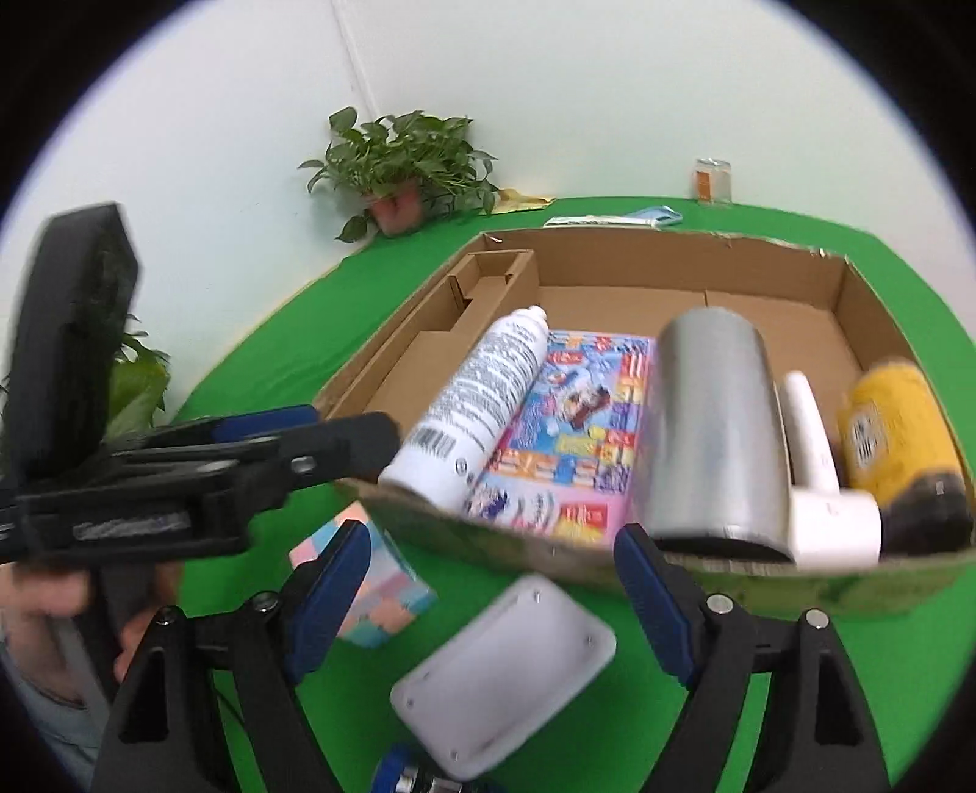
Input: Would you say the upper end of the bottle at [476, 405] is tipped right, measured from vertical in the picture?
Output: yes
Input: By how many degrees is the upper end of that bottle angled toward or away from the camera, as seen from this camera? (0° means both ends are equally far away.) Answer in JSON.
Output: {"direction": "away", "degrees": 36}
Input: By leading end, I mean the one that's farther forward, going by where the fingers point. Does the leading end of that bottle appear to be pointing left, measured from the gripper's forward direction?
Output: no
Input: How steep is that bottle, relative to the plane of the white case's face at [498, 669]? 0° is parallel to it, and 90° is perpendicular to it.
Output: 2°
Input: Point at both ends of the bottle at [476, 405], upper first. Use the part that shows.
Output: [539, 306] and [414, 505]
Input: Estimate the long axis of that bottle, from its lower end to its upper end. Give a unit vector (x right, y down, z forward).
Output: [0.43, -0.70, 0.57]
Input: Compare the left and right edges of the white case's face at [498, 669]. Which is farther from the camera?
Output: left
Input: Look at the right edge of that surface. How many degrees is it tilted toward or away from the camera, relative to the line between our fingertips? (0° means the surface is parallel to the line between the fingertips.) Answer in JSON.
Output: {"direction": "toward", "degrees": 13}
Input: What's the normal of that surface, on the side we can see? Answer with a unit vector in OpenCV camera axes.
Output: [-0.22, -0.72, -0.66]
